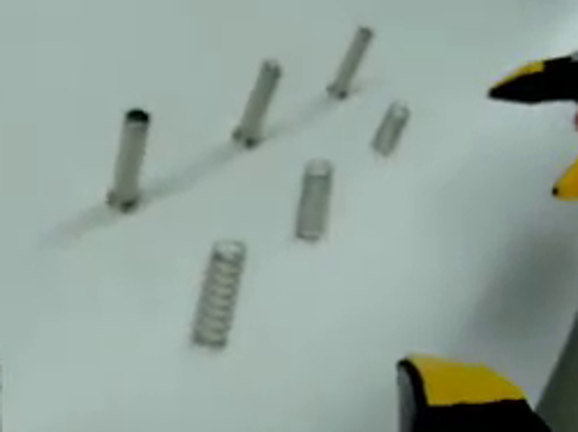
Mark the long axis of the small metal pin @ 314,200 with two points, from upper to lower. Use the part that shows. 320,160 and 308,241
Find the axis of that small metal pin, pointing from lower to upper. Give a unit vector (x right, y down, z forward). [0.14, -0.78, 0.60]
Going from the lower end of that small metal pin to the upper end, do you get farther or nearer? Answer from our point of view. farther
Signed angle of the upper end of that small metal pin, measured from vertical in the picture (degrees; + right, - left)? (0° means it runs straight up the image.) 8
